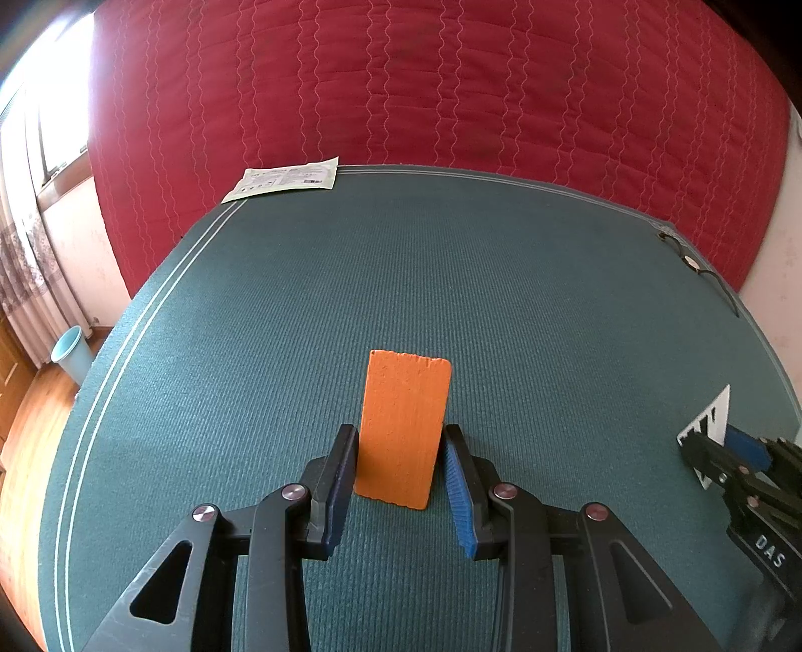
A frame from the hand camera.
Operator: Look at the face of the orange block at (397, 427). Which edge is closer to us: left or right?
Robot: right
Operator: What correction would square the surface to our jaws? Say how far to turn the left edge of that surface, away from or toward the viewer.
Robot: turn it 10 degrees toward the viewer
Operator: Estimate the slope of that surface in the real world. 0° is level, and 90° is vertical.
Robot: 45 degrees
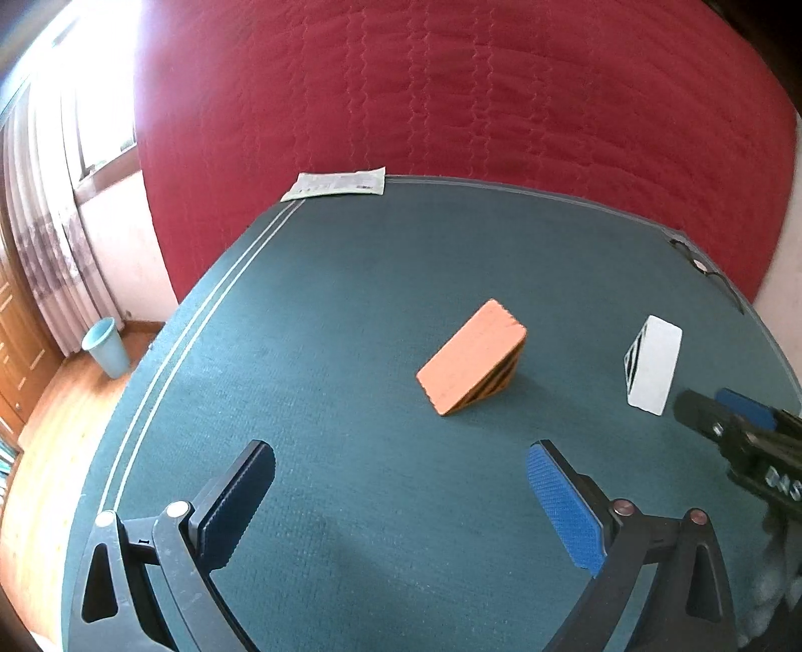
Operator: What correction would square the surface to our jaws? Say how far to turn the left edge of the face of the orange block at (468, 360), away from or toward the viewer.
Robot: turn it 39 degrees toward the viewer
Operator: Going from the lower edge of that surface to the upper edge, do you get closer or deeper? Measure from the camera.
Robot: deeper
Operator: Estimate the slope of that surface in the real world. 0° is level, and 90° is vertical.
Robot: 45 degrees
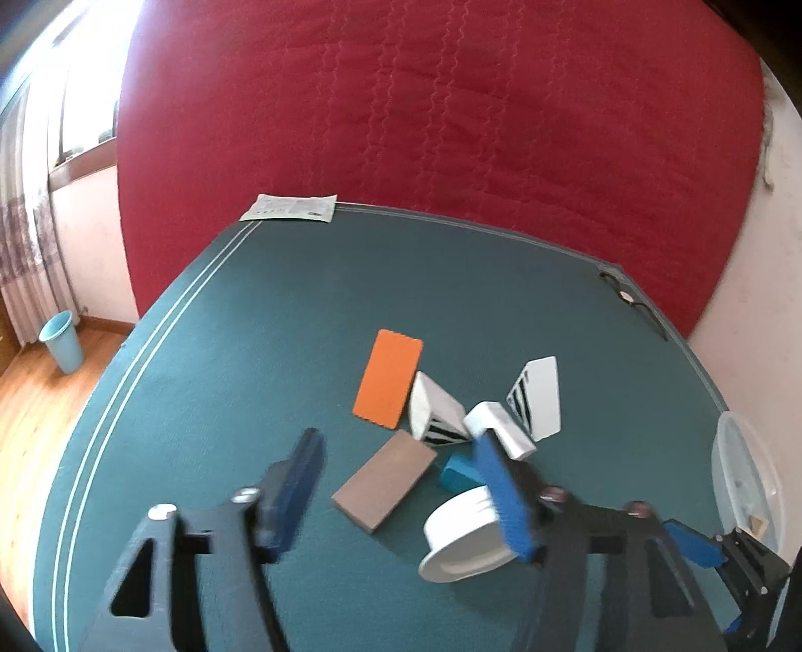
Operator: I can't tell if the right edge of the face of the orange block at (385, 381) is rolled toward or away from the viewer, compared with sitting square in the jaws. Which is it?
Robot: toward
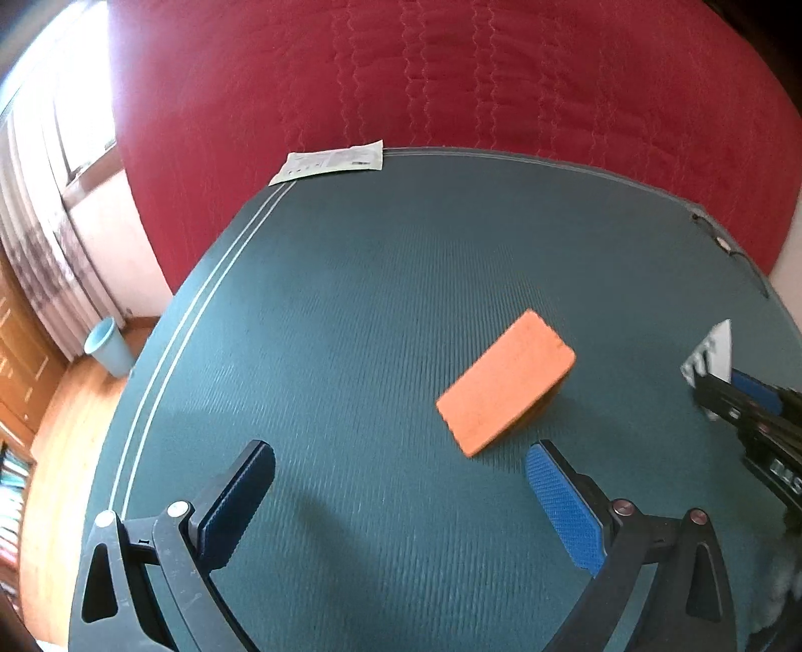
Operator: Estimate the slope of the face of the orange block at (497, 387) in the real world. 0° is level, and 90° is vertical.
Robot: 46 degrees
